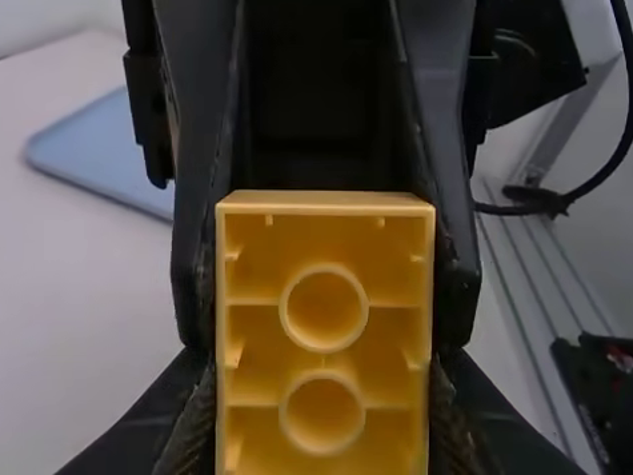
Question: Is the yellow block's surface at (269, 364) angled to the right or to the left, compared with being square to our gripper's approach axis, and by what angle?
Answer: 0 degrees

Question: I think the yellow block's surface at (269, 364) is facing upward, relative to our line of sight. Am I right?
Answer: No

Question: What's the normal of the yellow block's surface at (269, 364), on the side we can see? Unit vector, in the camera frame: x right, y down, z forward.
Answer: (0.00, 0.18, -0.98)

